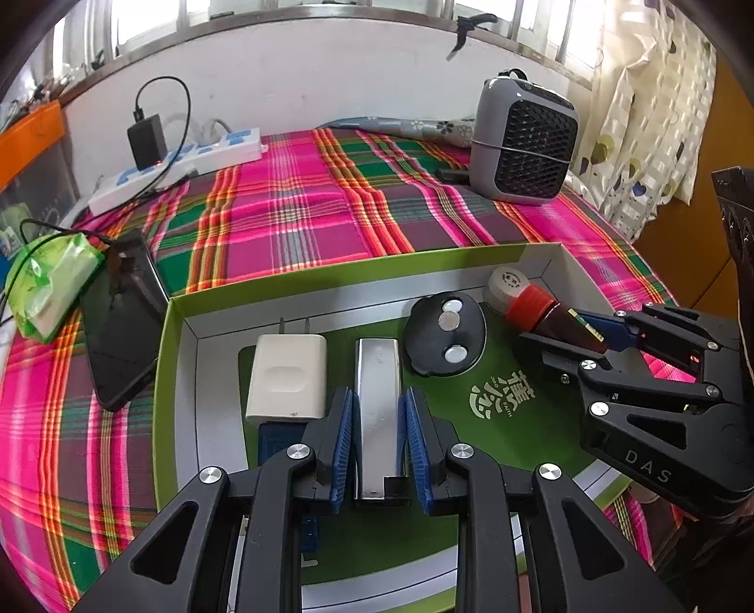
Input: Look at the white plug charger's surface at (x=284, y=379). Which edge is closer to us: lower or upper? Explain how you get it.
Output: Normal (right, down, forward): x=0.10, y=-0.64, z=-0.76
Result: the lower edge
